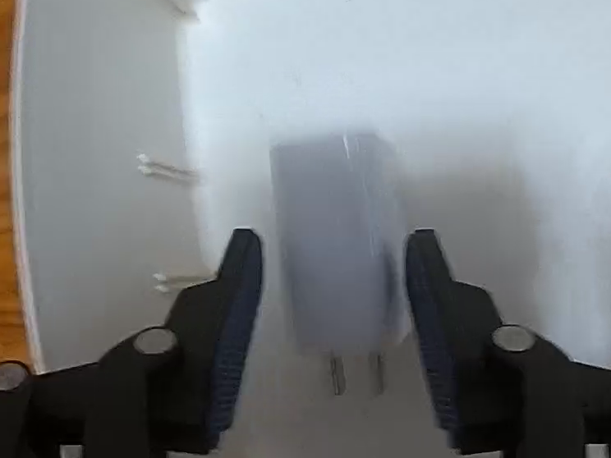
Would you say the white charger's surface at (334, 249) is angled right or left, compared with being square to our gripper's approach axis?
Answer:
left
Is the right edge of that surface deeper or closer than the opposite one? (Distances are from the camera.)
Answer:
closer
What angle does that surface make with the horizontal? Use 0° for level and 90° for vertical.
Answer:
1°
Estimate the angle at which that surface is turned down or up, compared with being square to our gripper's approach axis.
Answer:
30° up
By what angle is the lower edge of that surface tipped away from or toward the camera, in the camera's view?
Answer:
0°
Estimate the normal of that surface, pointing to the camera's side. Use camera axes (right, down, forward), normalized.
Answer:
x=-0.25, y=-0.04, z=-0.97
